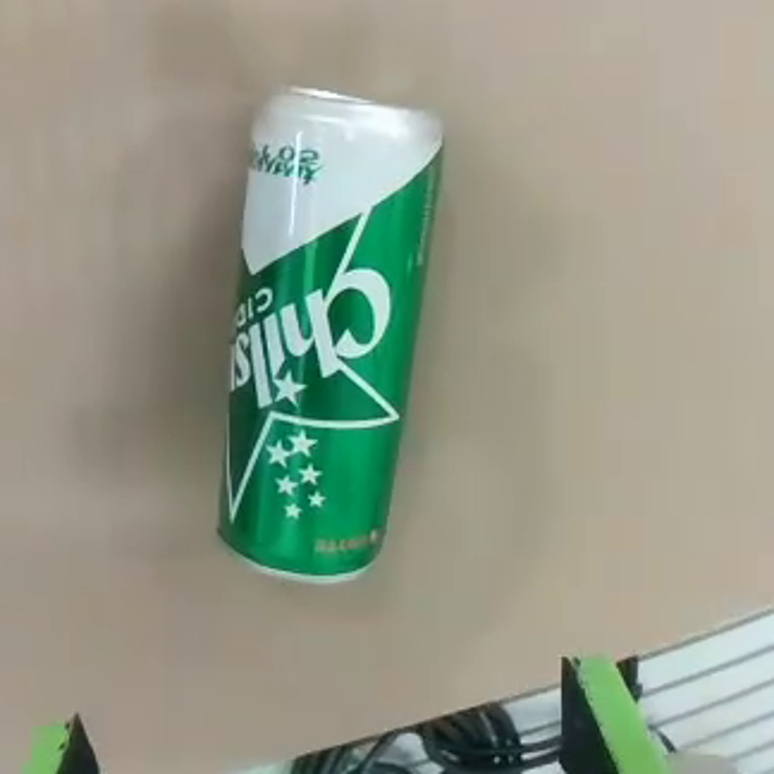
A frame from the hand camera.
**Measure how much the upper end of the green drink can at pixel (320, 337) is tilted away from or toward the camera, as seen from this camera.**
18 degrees toward the camera

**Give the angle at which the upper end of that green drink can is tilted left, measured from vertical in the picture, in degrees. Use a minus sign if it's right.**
-7

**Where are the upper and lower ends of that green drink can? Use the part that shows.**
(351, 95) and (290, 578)

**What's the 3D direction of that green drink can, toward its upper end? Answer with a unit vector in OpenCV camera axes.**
x=0.15, y=-0.93, z=-0.32

